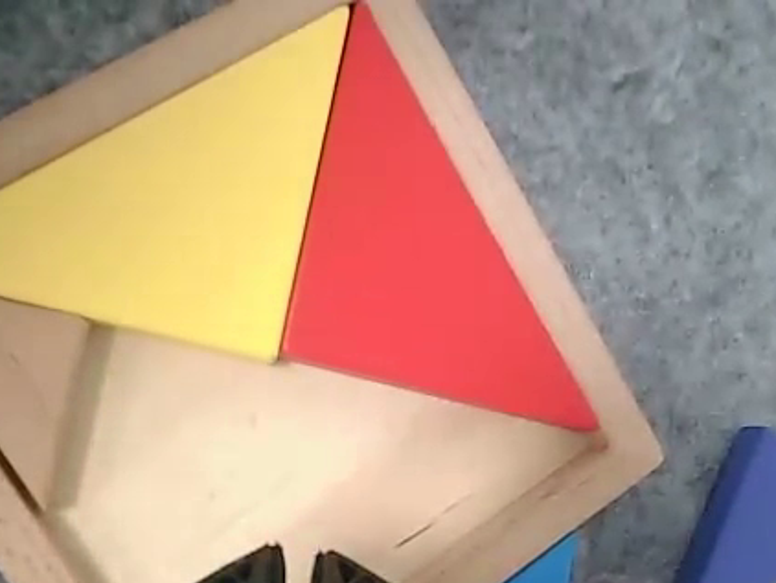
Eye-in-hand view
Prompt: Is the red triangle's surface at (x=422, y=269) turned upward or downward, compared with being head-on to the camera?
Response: upward

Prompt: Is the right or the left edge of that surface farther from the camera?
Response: the right edge

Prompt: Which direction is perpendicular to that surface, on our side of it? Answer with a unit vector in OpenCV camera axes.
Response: (0.32, -0.16, -0.93)

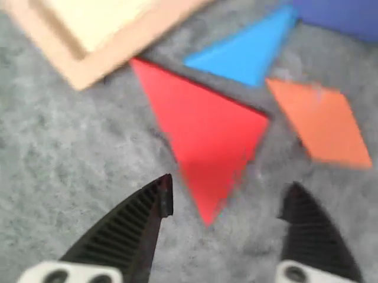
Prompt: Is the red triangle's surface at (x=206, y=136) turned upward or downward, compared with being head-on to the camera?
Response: downward

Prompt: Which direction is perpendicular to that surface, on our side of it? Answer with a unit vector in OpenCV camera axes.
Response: (-0.05, 0.38, -0.92)

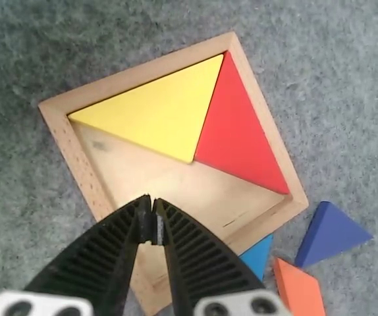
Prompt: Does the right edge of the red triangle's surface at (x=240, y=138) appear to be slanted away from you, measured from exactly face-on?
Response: yes

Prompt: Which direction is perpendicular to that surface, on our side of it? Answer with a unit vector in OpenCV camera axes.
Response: (0.42, -0.12, -0.90)

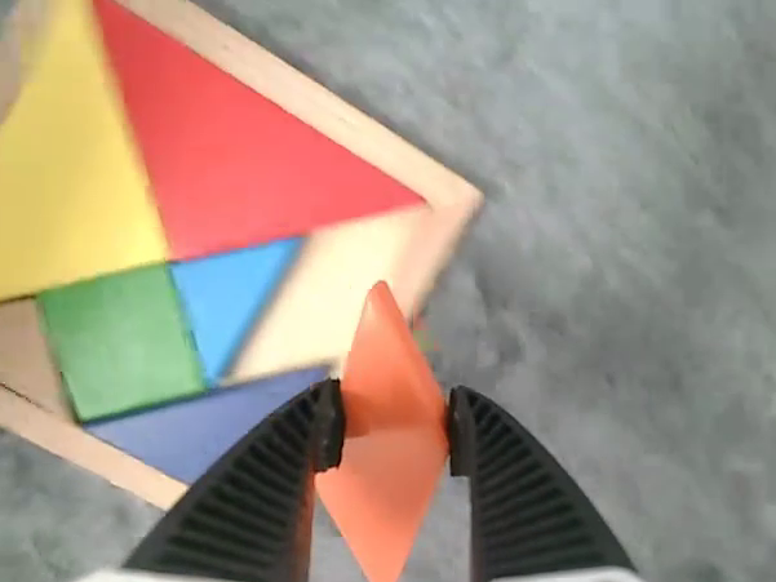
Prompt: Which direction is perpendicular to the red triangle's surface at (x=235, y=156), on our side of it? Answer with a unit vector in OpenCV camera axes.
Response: (0.02, 0.09, -1.00)

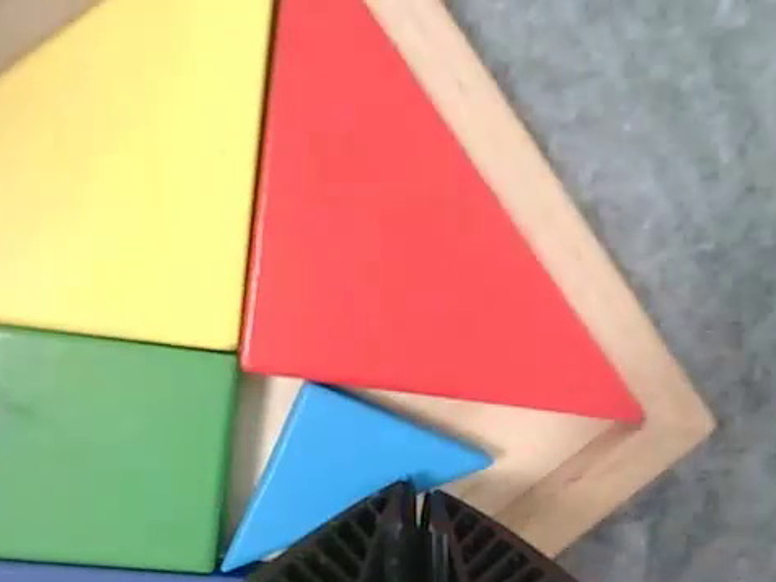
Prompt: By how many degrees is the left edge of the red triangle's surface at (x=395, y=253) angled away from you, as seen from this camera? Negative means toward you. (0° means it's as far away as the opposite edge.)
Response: -5

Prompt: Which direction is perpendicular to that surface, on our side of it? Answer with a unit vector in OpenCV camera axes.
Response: (0.08, 0.00, -1.00)

